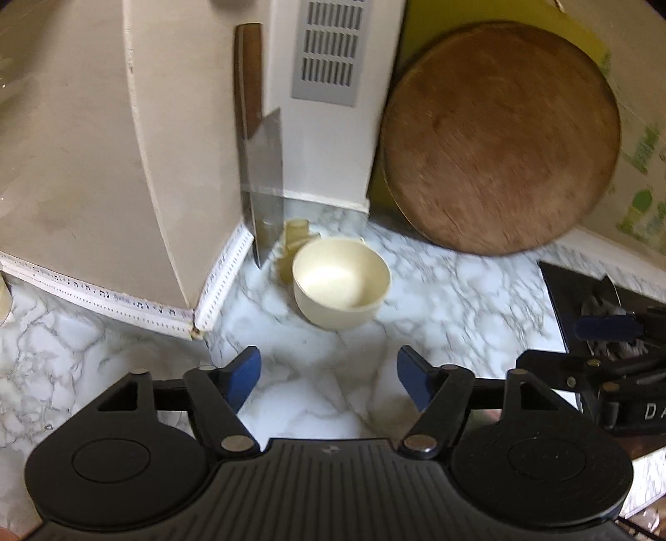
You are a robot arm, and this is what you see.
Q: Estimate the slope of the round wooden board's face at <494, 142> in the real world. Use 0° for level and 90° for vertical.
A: 88 degrees
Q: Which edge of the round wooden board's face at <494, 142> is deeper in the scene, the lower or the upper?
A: lower
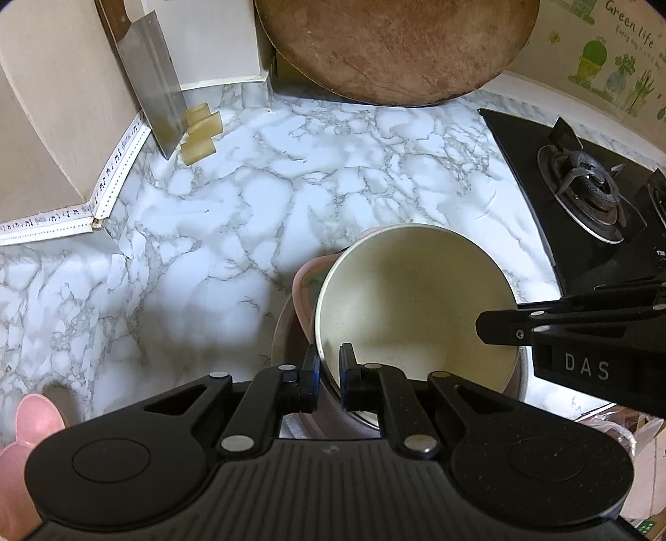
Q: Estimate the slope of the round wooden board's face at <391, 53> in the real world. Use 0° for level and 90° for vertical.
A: 87 degrees
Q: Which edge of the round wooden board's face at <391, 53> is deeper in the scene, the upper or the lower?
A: lower
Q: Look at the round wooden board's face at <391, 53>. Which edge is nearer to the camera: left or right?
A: left
